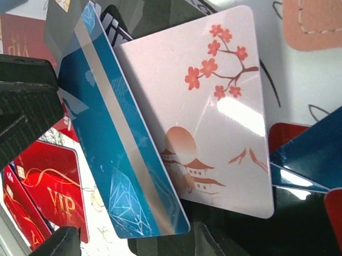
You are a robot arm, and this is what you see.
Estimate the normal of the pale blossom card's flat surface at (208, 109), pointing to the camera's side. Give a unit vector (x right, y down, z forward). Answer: (-0.62, 0.22, -0.76)
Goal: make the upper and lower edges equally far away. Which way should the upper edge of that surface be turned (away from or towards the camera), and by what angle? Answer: turn it away from the camera by 12°
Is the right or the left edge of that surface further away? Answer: left
